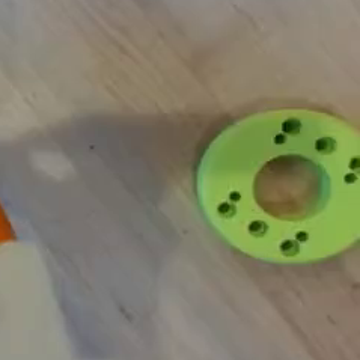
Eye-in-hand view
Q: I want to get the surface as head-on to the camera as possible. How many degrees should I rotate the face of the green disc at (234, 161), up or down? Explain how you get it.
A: Normal (right, down, forward): [0.17, 0.09, -0.98]
Result: Turn it 4° up
